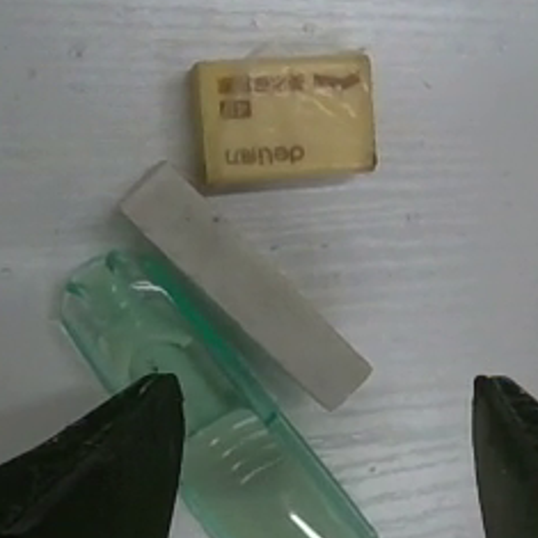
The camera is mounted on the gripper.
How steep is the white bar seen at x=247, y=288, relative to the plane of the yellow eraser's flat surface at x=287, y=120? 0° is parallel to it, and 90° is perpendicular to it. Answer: 0 degrees.
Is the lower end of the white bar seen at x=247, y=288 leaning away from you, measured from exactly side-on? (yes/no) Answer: Yes.
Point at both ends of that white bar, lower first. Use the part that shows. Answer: x=352, y=393 and x=139, y=180
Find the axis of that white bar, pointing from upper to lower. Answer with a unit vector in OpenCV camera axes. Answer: (0.68, 0.70, 0.21)
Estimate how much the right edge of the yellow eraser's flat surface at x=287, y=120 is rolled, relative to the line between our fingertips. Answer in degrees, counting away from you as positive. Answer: 17
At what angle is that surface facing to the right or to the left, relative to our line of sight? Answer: 12 degrees to the right.
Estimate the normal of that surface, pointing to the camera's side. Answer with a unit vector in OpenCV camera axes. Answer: (0.19, 0.11, -0.97)
